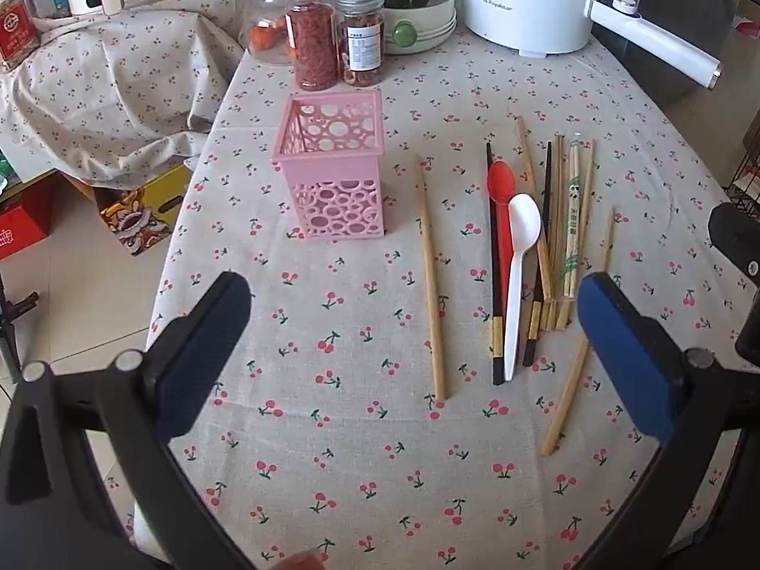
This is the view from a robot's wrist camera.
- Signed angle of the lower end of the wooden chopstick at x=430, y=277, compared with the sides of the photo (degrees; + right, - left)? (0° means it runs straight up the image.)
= 5
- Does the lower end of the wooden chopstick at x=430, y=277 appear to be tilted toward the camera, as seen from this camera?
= Yes.
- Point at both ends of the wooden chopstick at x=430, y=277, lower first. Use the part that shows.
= x=441, y=400 and x=419, y=154
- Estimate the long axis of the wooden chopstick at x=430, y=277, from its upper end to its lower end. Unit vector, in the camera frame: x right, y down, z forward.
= [0.00, 0.87, -0.49]
